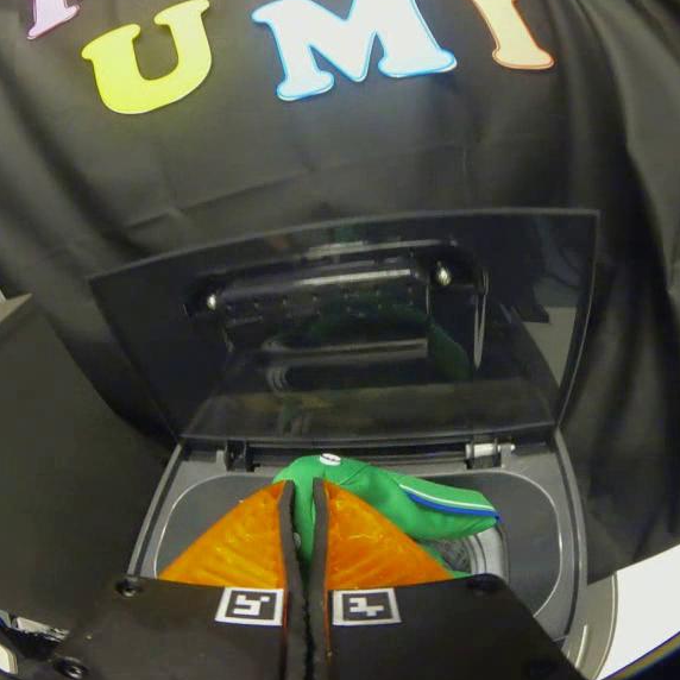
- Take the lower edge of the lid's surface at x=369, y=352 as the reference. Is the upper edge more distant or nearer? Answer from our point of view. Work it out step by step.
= Normal (right, down, forward): x=-0.10, y=0.50, z=-0.86
Result: Nearer.
